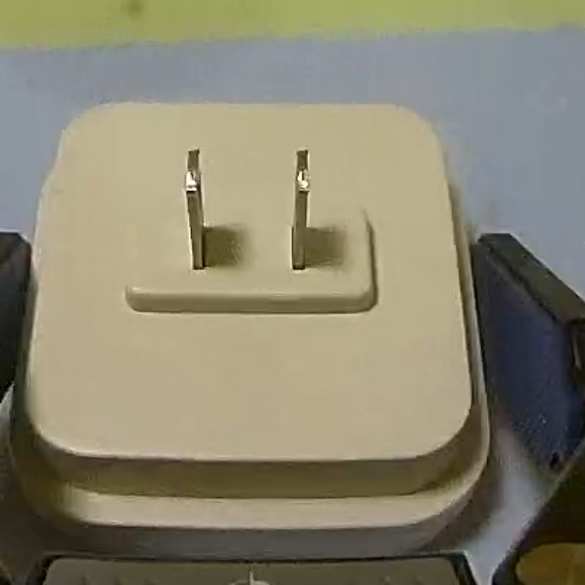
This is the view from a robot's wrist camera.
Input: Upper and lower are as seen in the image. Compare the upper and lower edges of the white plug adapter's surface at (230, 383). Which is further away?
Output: the upper edge
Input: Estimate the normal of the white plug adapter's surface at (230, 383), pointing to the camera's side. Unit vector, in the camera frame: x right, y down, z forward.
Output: [0.03, -0.50, -0.87]
